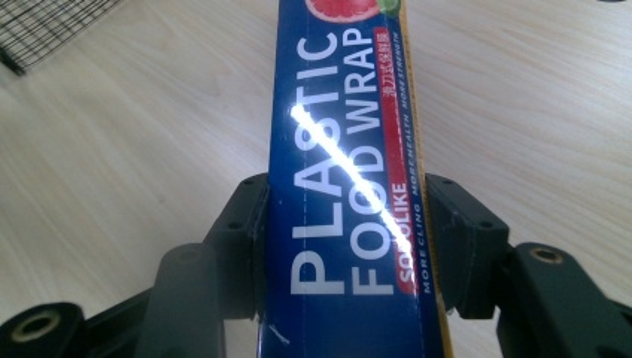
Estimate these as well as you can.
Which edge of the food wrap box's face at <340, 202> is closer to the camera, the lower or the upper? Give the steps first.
Normal (right, down, forward): [-0.17, -0.39, -0.91]
Result: Lower
